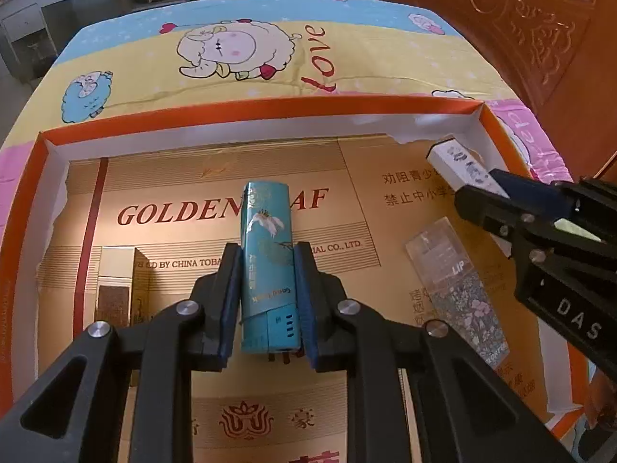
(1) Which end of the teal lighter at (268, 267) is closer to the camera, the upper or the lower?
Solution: Lower.
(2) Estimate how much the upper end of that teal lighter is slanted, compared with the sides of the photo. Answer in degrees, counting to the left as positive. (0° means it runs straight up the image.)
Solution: 2
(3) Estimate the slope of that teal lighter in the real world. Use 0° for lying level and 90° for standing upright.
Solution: 5 degrees.
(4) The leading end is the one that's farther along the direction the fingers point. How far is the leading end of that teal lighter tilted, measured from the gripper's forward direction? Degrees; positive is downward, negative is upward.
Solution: -34
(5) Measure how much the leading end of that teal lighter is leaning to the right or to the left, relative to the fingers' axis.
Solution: 1 degree left.
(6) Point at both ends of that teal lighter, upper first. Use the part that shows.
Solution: (266, 181) and (270, 352)
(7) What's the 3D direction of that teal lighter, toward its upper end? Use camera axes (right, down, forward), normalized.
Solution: (-0.10, -0.86, 0.49)
